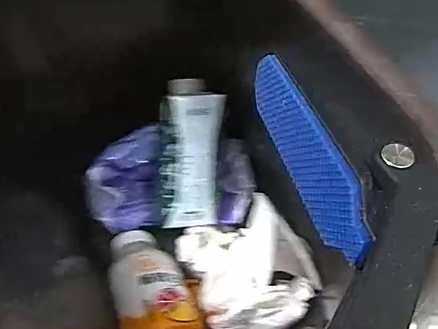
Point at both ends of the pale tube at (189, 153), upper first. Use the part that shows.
(188, 78) and (187, 228)
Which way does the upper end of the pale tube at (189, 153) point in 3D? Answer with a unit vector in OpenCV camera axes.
[-0.01, -0.98, -0.22]
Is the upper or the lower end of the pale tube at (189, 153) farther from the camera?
the lower end
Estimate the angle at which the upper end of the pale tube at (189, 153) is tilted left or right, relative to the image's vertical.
0°
